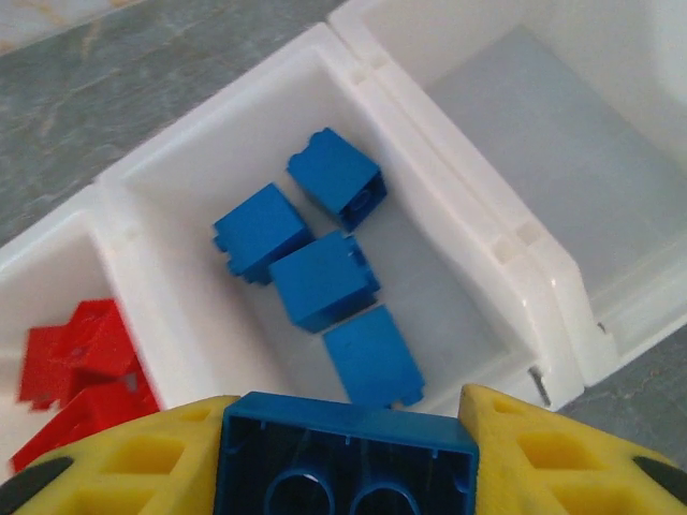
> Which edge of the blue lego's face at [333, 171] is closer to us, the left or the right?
The right edge
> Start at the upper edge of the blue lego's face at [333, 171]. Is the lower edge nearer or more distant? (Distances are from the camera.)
Nearer
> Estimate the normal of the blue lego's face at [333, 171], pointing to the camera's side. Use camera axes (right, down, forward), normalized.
(-0.21, -0.22, -0.95)
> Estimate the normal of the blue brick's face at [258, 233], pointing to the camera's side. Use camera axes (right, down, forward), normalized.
(-0.21, -0.23, -0.95)
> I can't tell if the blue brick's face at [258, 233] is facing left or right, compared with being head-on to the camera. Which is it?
Left
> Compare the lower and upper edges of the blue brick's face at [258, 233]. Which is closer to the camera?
The lower edge
